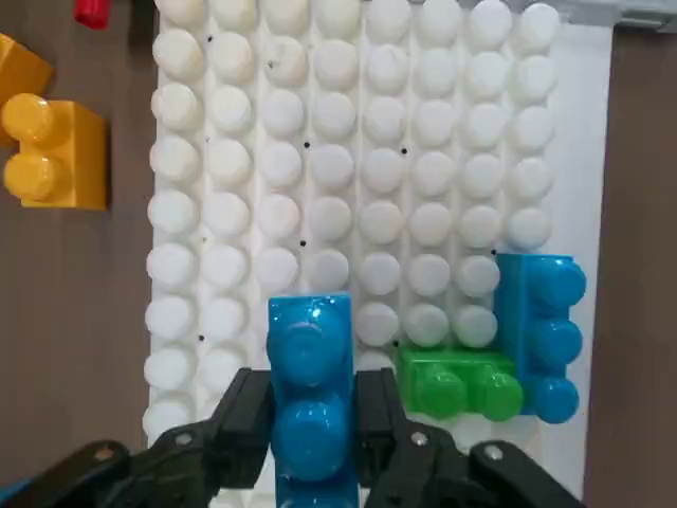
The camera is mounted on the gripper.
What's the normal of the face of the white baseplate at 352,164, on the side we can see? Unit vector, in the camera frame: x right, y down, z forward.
(0.05, 0.02, -1.00)
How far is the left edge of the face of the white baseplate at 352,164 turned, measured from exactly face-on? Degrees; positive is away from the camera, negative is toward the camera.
-5
